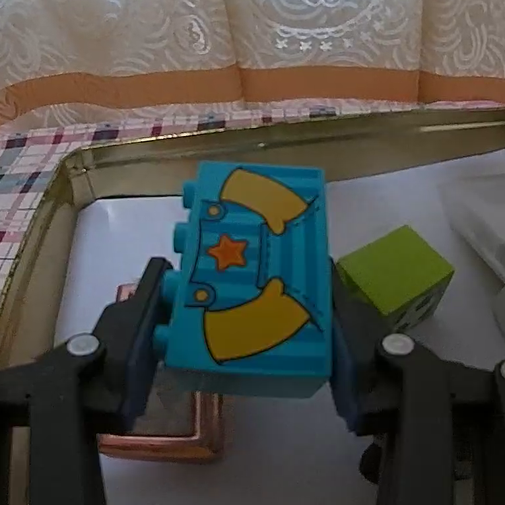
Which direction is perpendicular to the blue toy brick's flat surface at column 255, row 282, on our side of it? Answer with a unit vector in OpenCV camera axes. (0.03, -0.50, -0.87)
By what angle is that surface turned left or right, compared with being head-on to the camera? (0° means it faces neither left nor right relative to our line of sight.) 2° right
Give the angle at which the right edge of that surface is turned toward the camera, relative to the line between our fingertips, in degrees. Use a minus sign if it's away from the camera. 1
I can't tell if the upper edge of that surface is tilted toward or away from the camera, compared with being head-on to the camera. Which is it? Away
